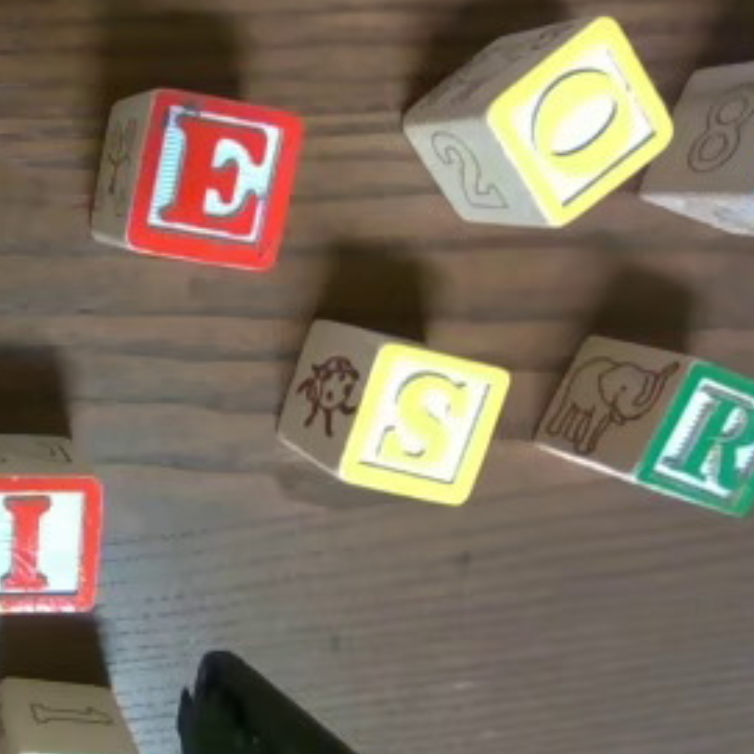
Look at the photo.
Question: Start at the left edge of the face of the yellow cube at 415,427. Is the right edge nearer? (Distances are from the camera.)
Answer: No.

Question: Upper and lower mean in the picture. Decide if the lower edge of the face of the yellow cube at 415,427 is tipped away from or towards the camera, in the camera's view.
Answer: Away.

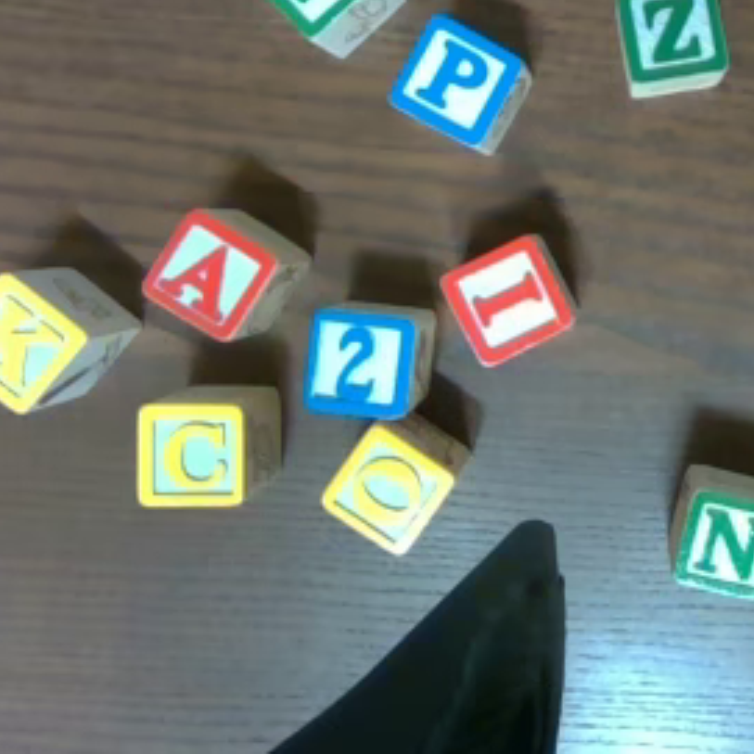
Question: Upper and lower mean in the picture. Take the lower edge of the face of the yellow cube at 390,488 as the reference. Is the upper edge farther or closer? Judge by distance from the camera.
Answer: Closer.

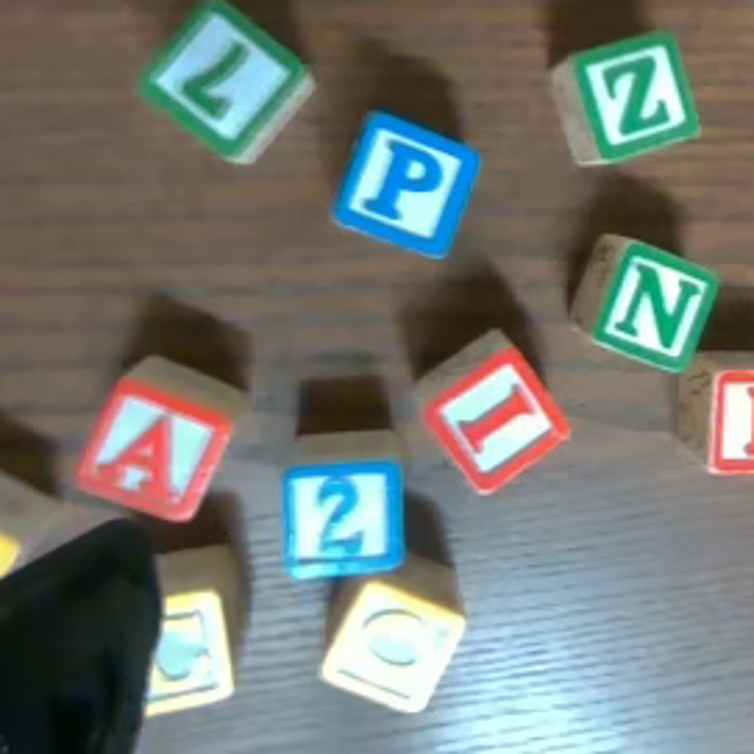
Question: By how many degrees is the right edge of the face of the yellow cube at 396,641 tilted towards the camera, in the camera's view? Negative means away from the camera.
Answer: -2

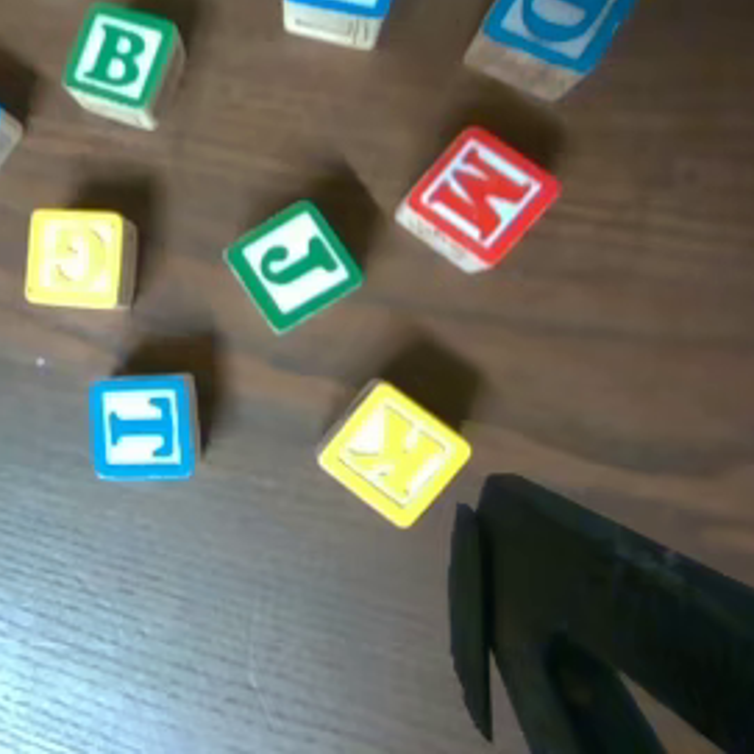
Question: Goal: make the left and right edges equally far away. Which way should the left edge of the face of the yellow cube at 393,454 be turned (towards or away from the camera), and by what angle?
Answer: Turn it away from the camera by 5 degrees.

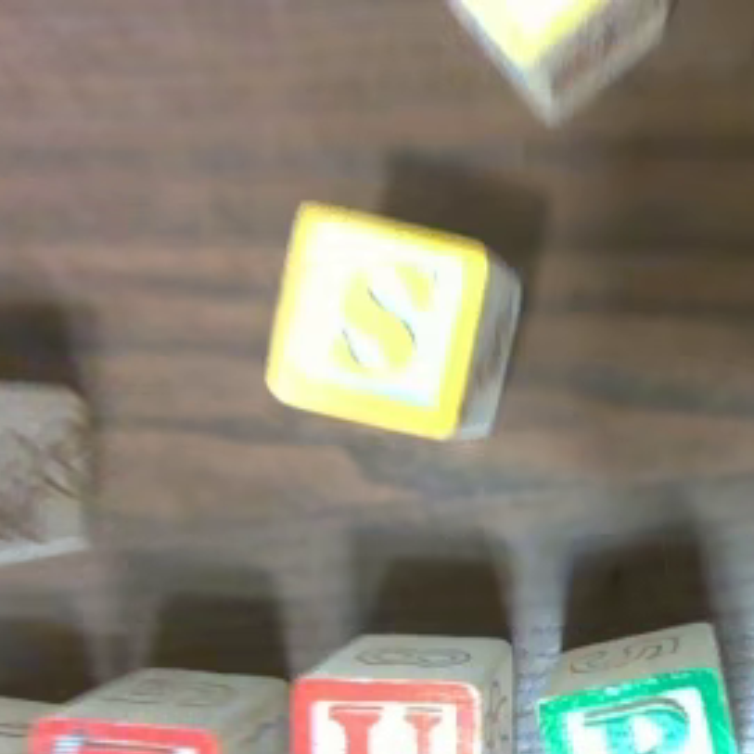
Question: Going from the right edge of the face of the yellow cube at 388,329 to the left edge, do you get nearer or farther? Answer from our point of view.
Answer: Farther.

